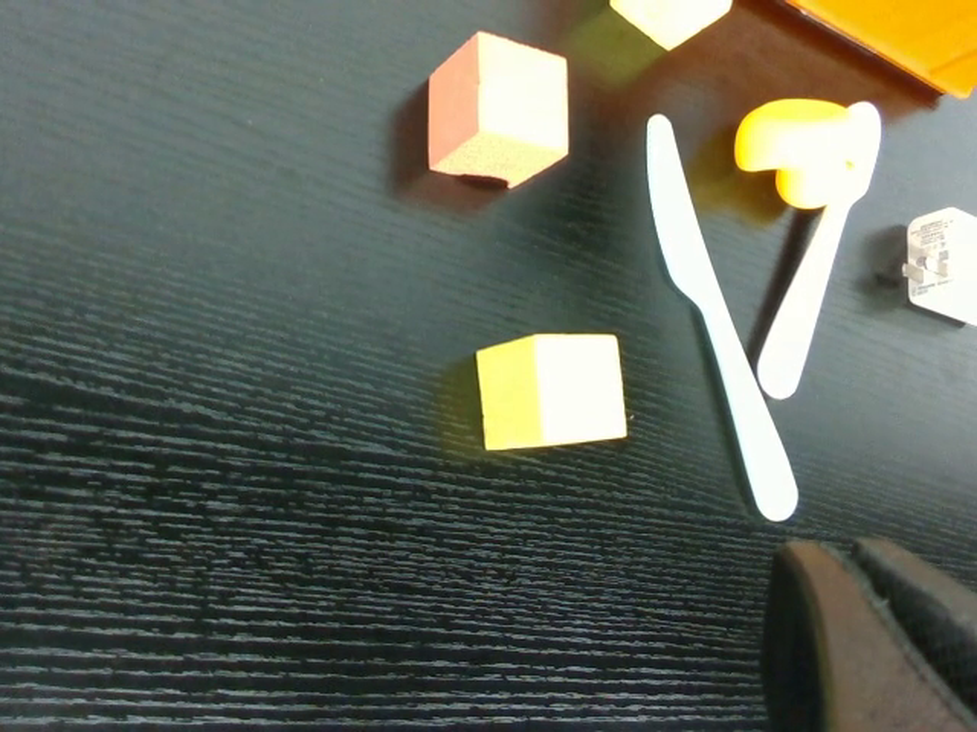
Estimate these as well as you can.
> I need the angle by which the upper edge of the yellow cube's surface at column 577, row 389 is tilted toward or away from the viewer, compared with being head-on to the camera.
Away by 7 degrees
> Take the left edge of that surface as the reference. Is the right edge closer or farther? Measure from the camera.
Farther
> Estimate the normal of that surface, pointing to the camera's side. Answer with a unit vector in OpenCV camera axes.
(0.54, -0.11, -0.84)
